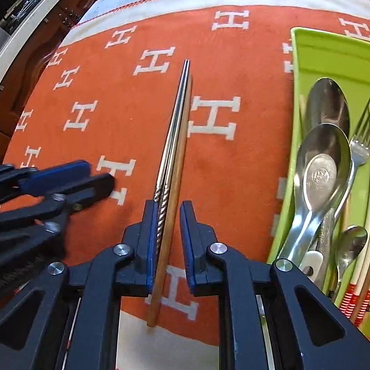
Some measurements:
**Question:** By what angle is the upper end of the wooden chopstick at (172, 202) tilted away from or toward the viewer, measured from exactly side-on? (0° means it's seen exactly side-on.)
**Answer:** Away from the viewer by 9 degrees.

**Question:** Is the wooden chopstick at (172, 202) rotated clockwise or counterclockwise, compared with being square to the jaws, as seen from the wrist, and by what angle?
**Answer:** Clockwise by 11 degrees.

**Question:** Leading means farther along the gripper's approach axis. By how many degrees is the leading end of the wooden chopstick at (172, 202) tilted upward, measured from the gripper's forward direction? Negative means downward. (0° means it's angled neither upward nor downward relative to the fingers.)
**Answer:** 57

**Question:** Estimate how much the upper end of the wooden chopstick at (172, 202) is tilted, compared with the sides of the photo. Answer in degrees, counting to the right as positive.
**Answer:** 9

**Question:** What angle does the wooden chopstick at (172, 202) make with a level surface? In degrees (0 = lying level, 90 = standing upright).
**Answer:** 0 degrees.

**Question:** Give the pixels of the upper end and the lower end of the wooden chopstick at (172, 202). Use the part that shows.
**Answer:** (190, 75) and (151, 326)

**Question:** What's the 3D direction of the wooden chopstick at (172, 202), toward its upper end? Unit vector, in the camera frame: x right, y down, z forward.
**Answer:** x=0.14, y=-0.97, z=0.19

